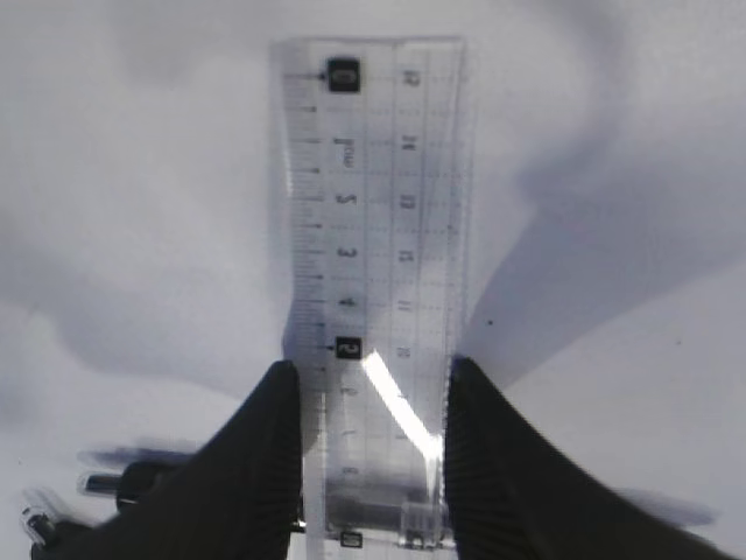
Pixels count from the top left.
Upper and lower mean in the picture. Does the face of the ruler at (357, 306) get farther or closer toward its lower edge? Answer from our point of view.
farther
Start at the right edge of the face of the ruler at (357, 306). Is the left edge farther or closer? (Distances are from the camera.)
farther
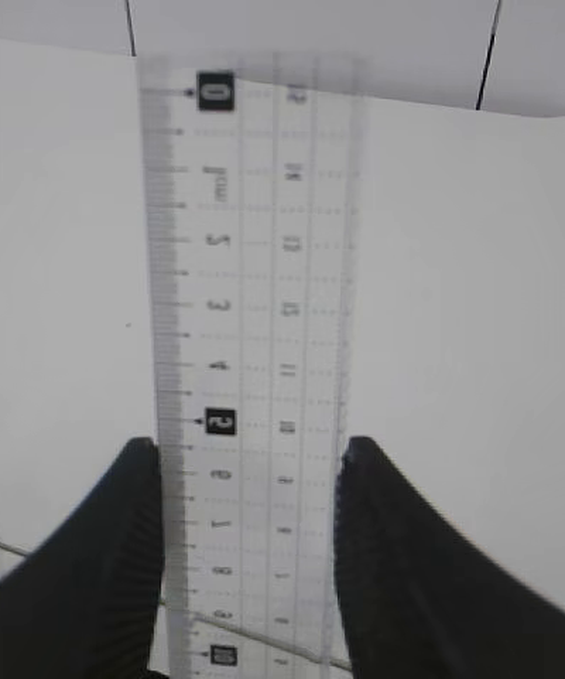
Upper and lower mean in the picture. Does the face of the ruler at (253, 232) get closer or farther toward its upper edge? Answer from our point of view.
closer
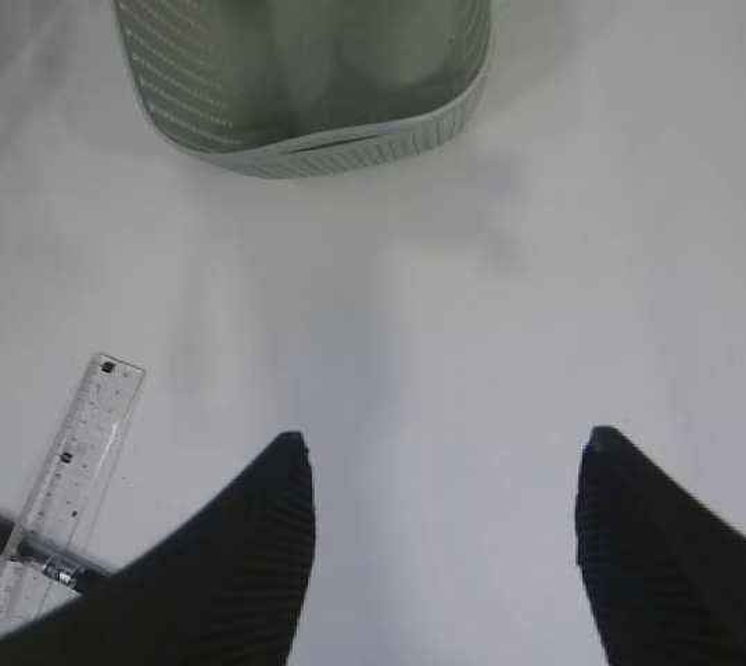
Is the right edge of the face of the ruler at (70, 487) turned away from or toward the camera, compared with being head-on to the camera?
toward the camera
